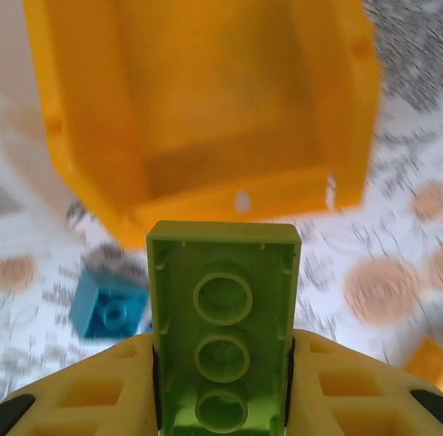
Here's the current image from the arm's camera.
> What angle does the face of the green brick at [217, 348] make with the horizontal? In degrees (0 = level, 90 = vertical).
8°
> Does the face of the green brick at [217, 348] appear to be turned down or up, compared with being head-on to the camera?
down
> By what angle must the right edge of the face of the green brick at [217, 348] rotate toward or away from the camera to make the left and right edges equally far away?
turn it away from the camera by 4°
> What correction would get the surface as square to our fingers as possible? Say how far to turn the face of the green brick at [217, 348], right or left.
turn it right by 4°
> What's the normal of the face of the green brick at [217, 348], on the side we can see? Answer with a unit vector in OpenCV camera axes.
(-0.05, 0.20, -0.98)
